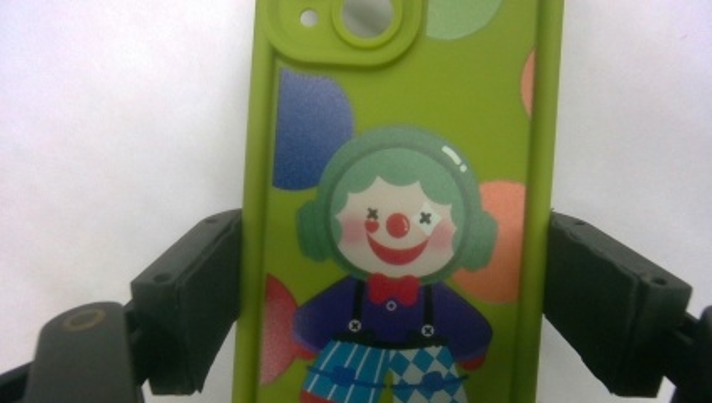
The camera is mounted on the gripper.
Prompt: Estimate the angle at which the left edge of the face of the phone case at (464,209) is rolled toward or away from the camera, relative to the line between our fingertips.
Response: 2° away from the camera

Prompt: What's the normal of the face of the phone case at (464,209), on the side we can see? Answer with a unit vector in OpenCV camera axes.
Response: (-0.02, -0.01, -1.00)

